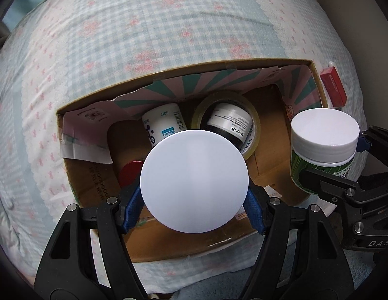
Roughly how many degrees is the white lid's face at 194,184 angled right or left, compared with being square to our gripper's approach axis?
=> 4° right
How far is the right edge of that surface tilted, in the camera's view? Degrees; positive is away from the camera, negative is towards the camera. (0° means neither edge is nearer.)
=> 5
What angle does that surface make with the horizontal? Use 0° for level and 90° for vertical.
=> 9°
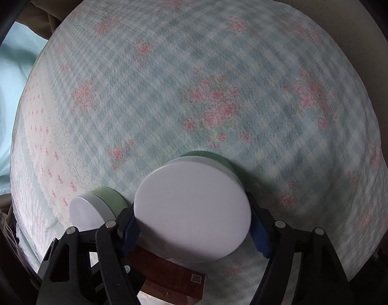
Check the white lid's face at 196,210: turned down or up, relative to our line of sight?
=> down
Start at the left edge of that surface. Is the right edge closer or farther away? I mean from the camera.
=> closer
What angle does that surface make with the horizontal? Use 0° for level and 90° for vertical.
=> 2°
